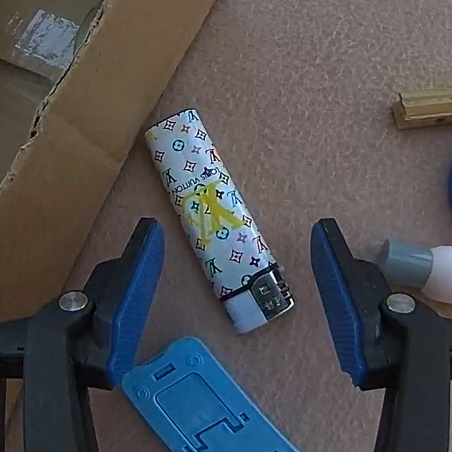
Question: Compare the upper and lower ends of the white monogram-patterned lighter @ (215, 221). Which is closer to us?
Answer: lower

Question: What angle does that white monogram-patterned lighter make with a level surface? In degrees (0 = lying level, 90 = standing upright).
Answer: 1°

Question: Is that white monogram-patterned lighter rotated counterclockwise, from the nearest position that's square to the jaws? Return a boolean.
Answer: true

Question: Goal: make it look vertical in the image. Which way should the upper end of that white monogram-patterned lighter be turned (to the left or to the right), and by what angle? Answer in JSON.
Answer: {"turn": "right", "degrees": 28}

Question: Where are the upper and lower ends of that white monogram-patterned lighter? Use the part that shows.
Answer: (164, 119) and (270, 321)

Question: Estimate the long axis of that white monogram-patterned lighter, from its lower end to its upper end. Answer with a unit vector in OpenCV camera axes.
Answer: (-0.46, -0.88, 0.14)

